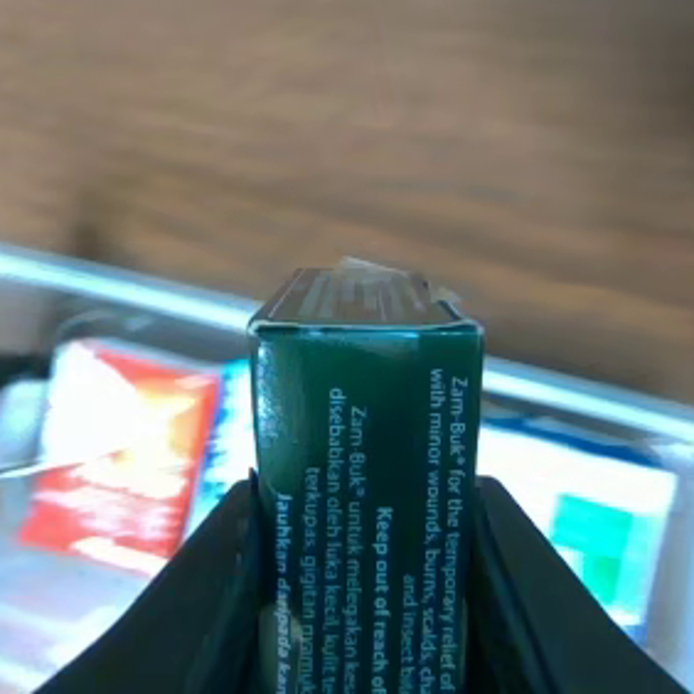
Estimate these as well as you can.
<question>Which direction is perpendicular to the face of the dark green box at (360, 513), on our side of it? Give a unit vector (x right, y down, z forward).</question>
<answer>(0.03, 0.20, -0.98)</answer>
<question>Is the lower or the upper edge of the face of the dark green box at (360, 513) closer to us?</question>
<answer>the upper edge</answer>
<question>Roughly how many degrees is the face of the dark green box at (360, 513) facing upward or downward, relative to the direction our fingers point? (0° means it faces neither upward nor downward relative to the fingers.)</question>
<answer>upward by 20 degrees</answer>
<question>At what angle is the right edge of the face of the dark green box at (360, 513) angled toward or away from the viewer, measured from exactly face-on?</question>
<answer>away from the viewer by 3 degrees</answer>
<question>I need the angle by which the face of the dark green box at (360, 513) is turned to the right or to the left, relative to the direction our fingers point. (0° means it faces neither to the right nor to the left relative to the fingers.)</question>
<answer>to the right by 4 degrees</answer>
